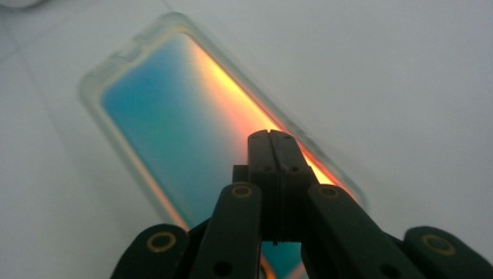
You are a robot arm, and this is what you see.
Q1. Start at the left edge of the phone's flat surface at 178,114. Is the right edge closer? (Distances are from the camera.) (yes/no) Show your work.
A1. Normal (right, down, forward): [-0.10, -0.26, -0.96]
Result: yes

